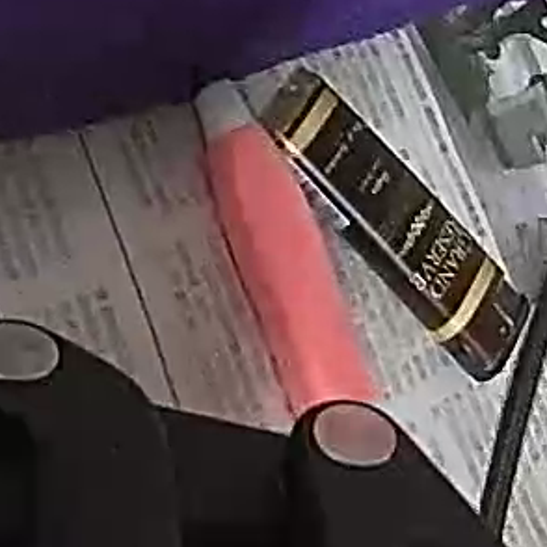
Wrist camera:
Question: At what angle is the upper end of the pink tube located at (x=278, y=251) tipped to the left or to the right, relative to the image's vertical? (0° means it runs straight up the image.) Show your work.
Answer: Ends: upper (x=212, y=88); lower (x=337, y=415)
Result: Left by 21 degrees

